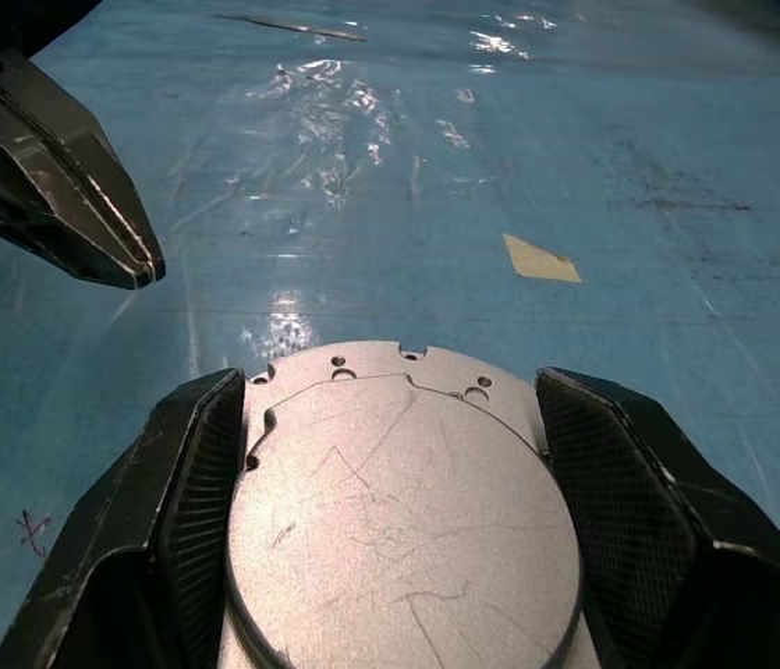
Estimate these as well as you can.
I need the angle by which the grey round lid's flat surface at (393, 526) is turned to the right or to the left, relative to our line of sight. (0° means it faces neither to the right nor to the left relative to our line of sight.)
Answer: To the right by 6°
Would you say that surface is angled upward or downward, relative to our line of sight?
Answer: Upward
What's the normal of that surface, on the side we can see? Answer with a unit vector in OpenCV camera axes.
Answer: (0.08, -0.74, -0.67)
